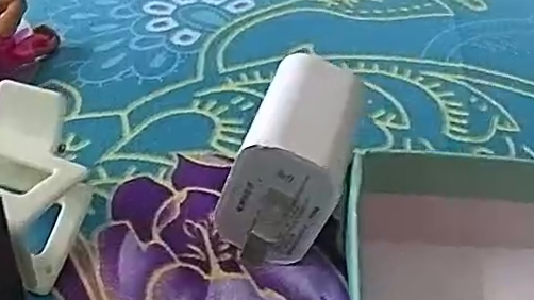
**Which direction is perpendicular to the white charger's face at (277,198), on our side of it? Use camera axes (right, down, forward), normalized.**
[-0.28, 0.58, -0.77]

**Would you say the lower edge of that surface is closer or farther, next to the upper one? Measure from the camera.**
farther

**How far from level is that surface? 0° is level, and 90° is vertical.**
88 degrees

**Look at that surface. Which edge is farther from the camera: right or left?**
the left edge

